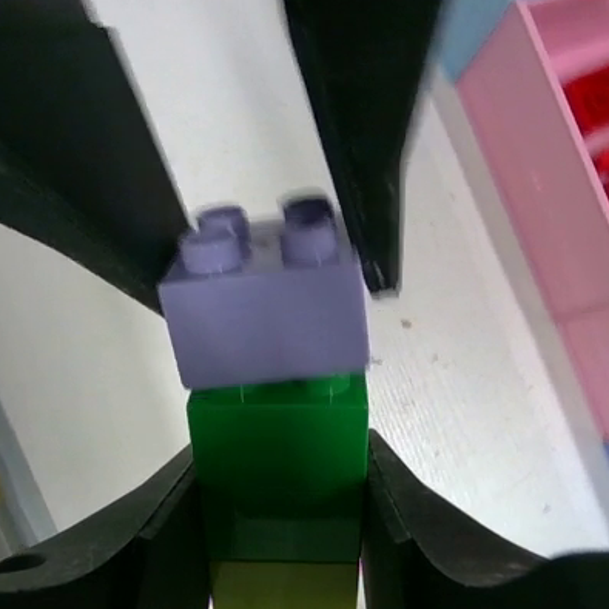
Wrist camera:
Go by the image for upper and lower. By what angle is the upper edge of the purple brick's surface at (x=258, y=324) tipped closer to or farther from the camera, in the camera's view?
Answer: 23° closer to the camera
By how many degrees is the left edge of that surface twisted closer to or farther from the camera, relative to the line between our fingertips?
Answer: 2° closer to the camera
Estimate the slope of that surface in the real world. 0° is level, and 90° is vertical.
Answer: 32°
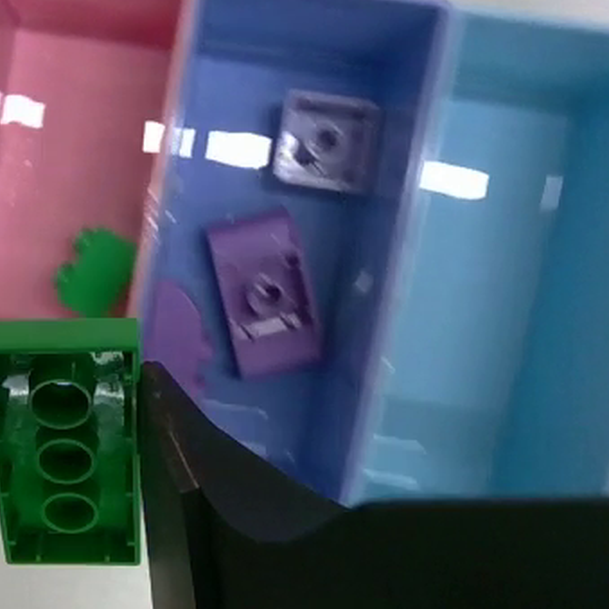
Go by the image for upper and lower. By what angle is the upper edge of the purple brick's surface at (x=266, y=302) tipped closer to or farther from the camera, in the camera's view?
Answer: 4° closer to the camera
